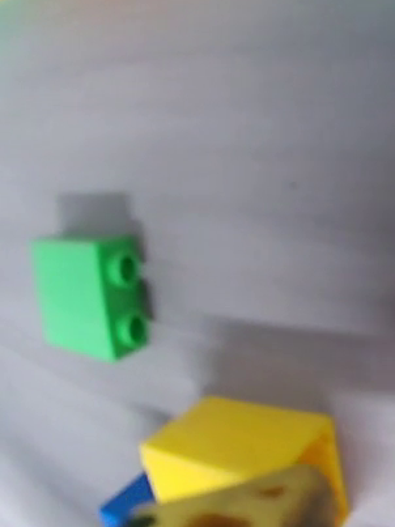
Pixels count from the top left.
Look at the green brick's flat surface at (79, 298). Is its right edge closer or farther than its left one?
closer

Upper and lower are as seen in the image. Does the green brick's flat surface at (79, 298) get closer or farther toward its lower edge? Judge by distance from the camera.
farther

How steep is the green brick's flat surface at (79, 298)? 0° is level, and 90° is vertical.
1°

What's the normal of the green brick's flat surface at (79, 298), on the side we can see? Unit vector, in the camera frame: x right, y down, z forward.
x=-0.61, y=0.19, z=-0.77

